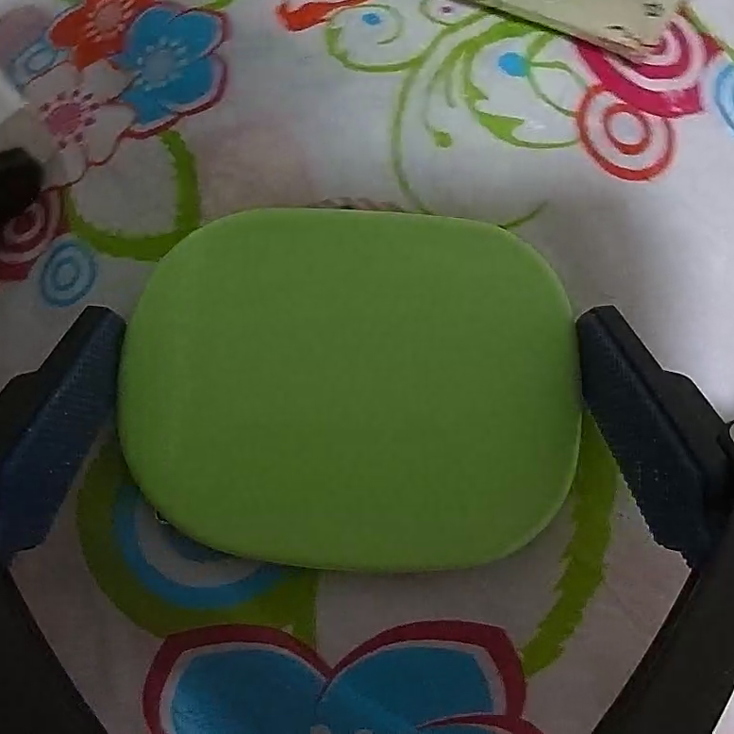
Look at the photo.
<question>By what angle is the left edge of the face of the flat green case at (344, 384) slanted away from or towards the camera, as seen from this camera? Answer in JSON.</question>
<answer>{"direction": "towards", "degrees": 1}</answer>
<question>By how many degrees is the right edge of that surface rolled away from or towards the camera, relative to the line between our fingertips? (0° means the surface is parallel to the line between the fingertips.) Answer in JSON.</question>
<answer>{"direction": "away", "degrees": 1}</answer>
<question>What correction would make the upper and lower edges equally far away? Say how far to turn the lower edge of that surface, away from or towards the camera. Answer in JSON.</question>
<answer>{"turn": "away", "degrees": 8}</answer>
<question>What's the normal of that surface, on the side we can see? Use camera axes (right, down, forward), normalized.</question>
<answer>(0.05, -0.17, -0.98)</answer>
